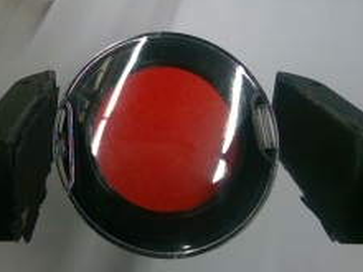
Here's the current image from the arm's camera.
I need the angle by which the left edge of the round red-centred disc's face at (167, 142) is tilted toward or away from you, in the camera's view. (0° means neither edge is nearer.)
toward by 6°
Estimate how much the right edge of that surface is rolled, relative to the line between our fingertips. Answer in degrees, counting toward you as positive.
-1
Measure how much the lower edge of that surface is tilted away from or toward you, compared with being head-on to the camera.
toward by 7°
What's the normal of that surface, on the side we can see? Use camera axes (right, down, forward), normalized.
[0.14, -0.13, -0.98]
